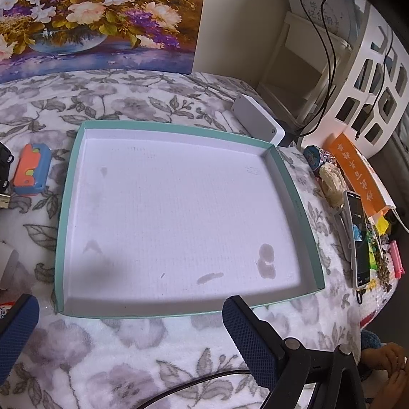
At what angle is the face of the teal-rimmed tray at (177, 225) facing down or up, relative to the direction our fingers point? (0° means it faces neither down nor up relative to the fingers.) 40° up
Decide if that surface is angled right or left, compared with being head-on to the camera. right
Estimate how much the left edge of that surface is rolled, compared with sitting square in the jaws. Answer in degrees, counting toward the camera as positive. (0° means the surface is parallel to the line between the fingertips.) 4
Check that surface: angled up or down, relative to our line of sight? up
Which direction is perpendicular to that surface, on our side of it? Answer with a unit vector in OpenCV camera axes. (0.36, -0.53, -0.77)
